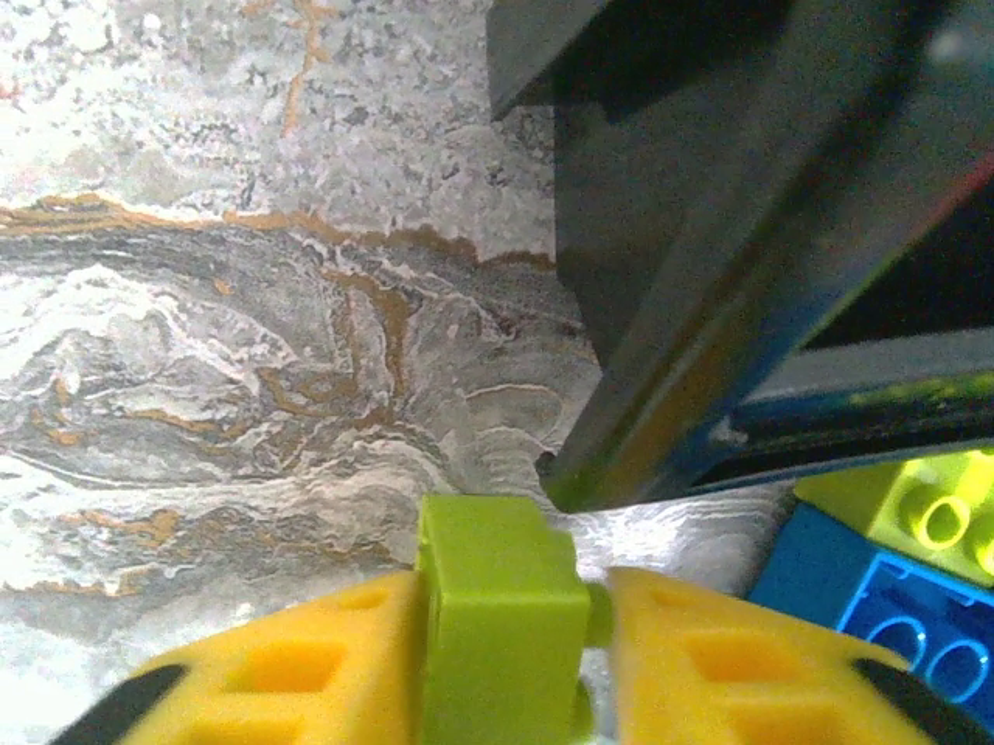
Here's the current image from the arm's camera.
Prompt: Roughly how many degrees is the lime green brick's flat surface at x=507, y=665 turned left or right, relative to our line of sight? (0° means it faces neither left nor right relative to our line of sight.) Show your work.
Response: Normal (right, down, forward): x=0.11, y=0.32, z=-0.94
Result: 10° right

